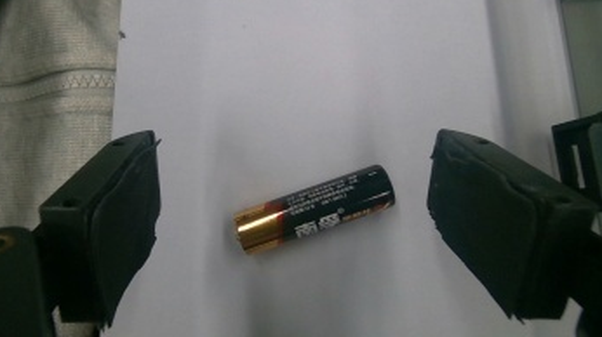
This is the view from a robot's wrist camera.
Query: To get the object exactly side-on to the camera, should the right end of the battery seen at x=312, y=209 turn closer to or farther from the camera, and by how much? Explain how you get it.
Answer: Ends: right x=389, y=180; left x=236, y=237
Axis, left to right (right, down, forward): (0.93, -0.35, 0.05)
Result: Turn it 2 degrees closer to the camera
